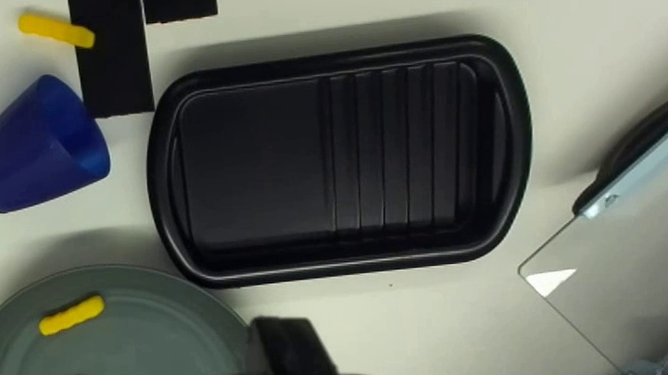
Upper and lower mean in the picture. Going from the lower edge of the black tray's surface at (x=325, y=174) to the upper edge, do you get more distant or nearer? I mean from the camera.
nearer

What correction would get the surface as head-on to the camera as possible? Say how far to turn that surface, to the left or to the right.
turn it left by 11 degrees

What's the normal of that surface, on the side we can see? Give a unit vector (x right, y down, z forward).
(0.20, 0.19, -0.96)

